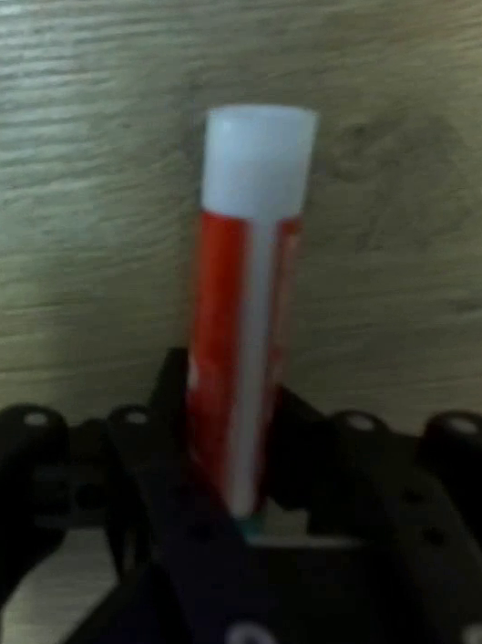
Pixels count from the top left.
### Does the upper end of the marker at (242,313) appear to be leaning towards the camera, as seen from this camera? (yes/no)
Yes.

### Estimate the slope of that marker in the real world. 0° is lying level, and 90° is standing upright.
5°.

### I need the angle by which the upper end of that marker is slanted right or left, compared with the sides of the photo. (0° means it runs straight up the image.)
7° right.

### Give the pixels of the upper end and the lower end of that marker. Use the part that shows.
(268,105) and (216,514)

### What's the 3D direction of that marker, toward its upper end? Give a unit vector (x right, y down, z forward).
(0.12, -0.97, -0.23)

